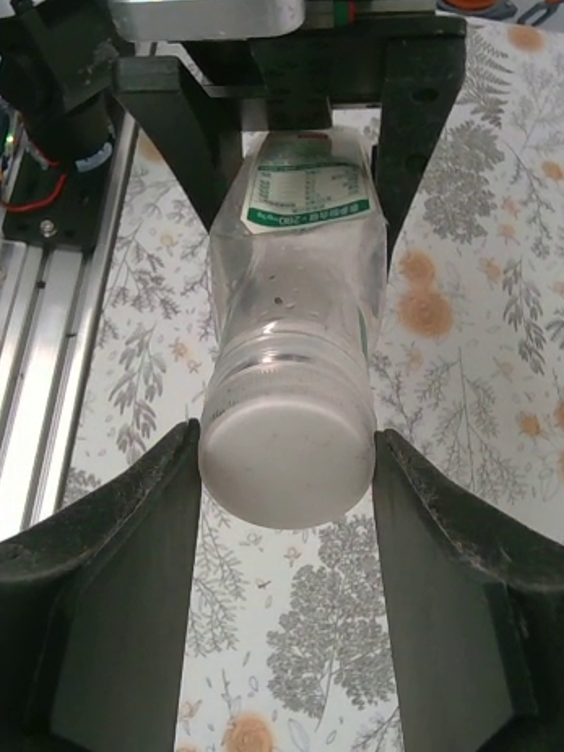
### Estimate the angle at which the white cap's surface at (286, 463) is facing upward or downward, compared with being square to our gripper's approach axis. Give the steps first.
Normal (right, down, forward): [-0.02, 0.55, -0.83]
Fingers: [0.02, -0.78, 0.63]
Result: upward by 18 degrees

